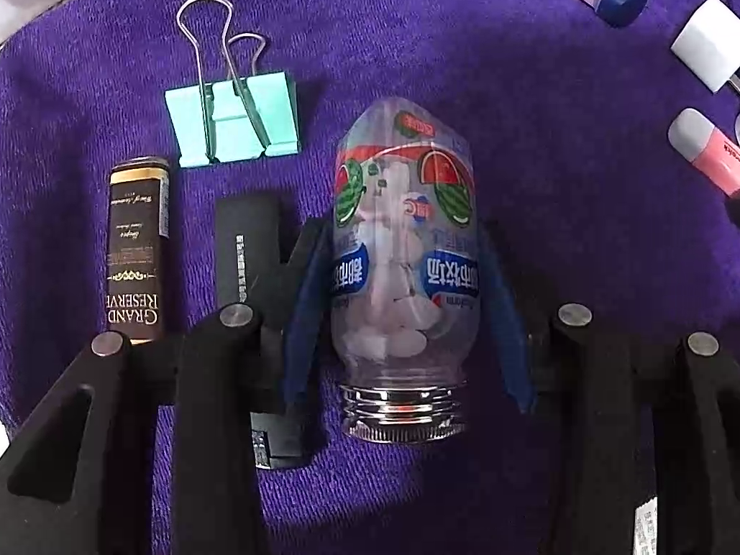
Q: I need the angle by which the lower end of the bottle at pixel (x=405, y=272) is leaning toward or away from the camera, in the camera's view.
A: 5 deg toward the camera
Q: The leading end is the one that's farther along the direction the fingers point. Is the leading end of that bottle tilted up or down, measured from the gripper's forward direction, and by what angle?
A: 51 deg up
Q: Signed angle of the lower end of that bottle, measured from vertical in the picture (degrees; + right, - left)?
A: 1
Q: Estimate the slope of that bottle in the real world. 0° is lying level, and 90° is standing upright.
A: 5 deg
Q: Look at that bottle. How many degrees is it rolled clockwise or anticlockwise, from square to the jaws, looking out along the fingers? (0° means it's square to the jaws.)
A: 2 deg anticlockwise
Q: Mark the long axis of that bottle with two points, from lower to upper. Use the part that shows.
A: (x=409, y=443) and (x=400, y=98)
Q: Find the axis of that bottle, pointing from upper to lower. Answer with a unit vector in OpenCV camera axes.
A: x=0.01, y=1.00, z=-0.06
